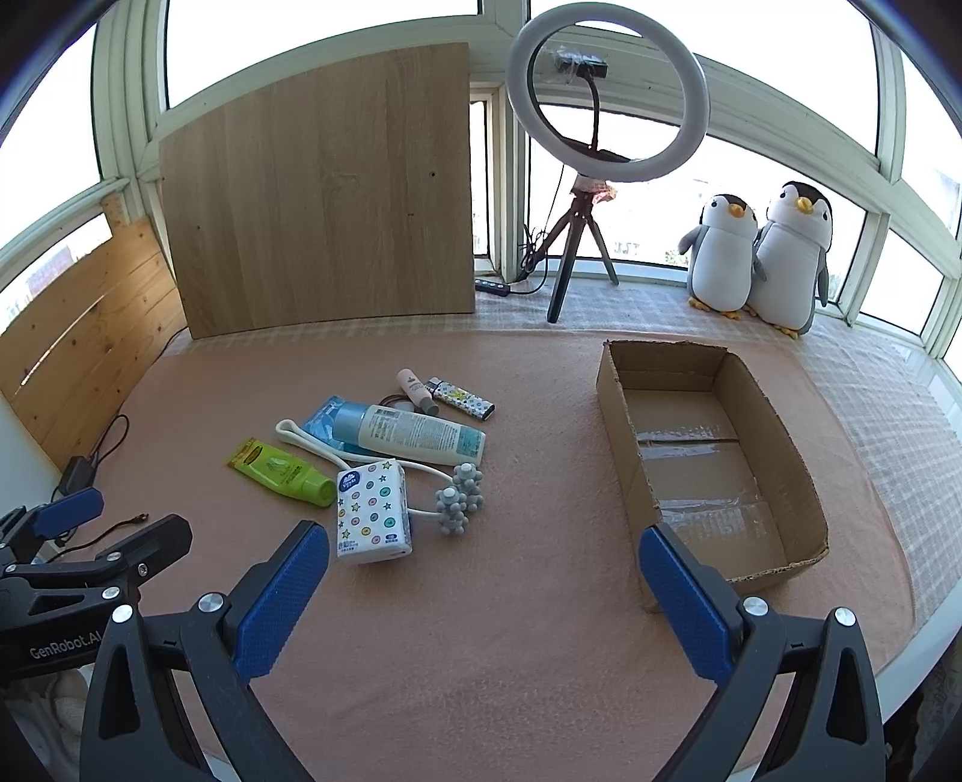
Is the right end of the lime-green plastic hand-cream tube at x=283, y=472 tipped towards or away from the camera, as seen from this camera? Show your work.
Ends: right x=335, y=497; left x=233, y=446
Axis, left to right (right, down, forward): (0.90, 0.15, -0.40)
Result: towards
